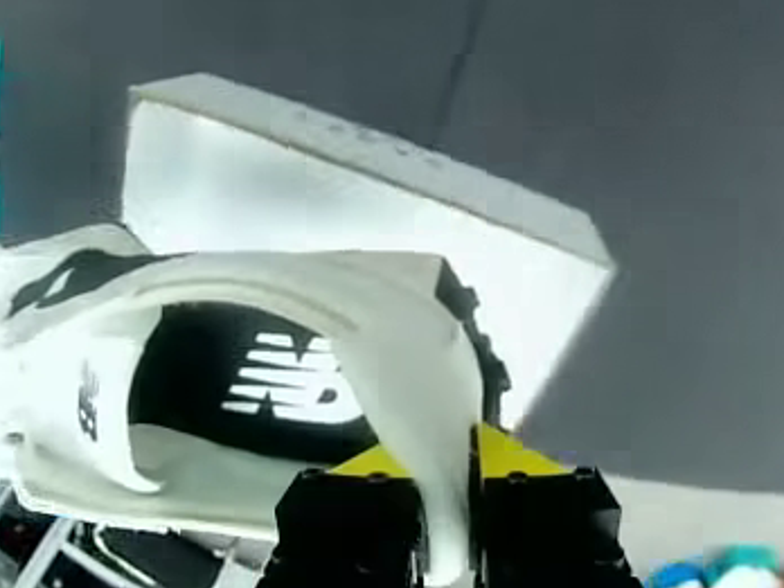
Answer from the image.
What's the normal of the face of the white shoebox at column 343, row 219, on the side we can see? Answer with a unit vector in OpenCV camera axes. (-0.21, 0.51, -0.84)
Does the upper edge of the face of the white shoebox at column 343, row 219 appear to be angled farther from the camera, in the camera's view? No.
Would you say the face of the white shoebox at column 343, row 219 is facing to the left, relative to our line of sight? Yes.
